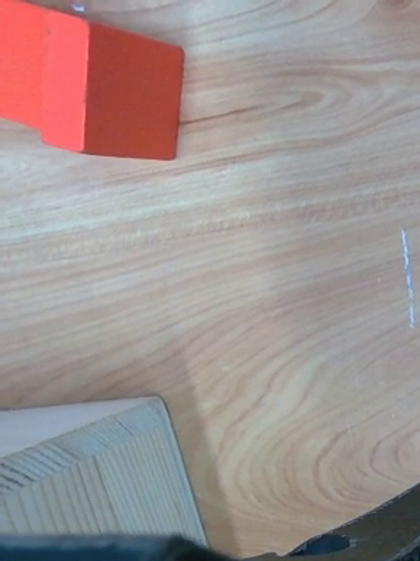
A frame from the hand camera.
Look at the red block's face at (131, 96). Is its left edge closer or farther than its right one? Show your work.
Normal (right, down, forward): (0.79, 0.23, -0.56)
Result: Closer

